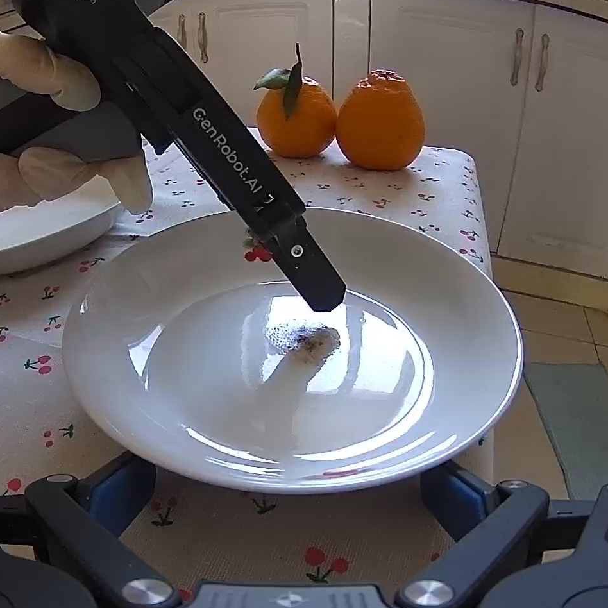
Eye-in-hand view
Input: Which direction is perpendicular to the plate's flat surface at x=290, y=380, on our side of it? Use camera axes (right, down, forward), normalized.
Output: [0.03, -0.82, -0.58]
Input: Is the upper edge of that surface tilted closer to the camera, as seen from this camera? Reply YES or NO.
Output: NO
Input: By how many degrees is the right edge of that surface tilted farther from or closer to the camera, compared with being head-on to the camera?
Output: 1° farther.
